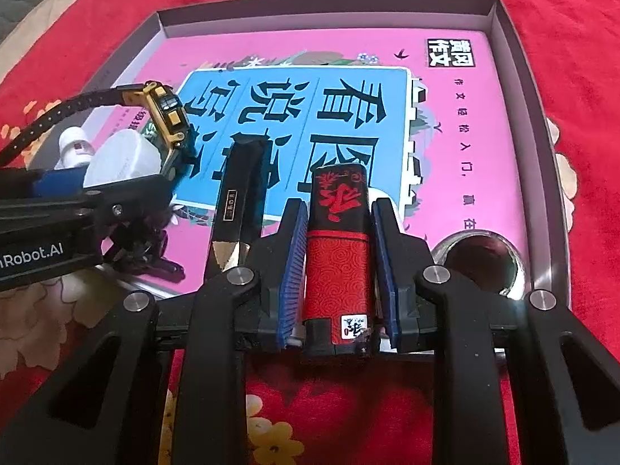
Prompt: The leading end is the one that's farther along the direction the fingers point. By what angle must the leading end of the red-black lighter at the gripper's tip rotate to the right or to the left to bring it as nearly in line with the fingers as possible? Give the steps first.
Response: Ends: upper (340, 163); lower (338, 354)
Axis, lower to upper (right, down, forward): (0.06, -0.88, 0.46)
Fingers: (0.08, -0.55, 0.83)
Result: 0°

